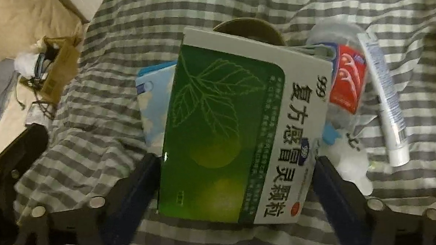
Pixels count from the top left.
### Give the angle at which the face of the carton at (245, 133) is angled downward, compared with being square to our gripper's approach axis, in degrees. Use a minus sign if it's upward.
-12

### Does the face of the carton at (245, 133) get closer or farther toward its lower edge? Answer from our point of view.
farther

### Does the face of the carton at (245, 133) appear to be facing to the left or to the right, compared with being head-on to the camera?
to the right

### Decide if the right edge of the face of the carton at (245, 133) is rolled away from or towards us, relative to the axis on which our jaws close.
away from us

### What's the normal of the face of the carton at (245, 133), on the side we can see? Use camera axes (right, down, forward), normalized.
x=0.10, y=0.17, z=-0.98

